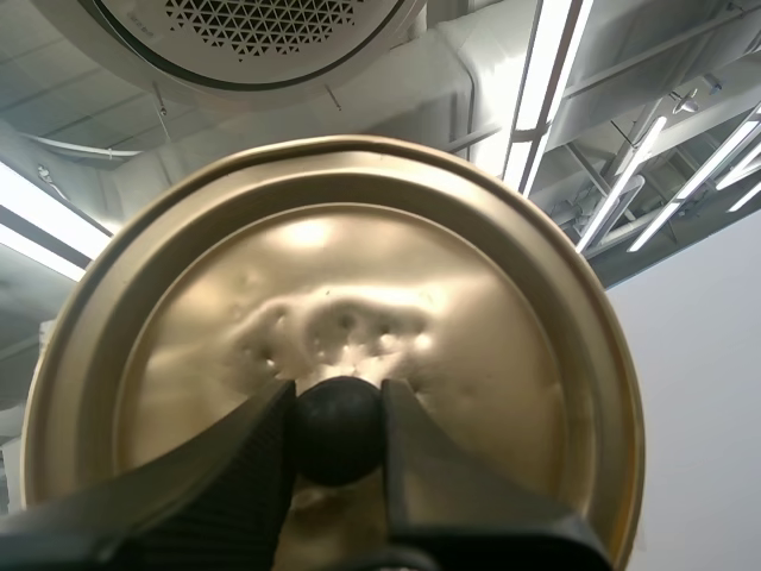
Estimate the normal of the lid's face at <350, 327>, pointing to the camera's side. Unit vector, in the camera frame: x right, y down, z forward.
(0.02, -0.19, -0.98)

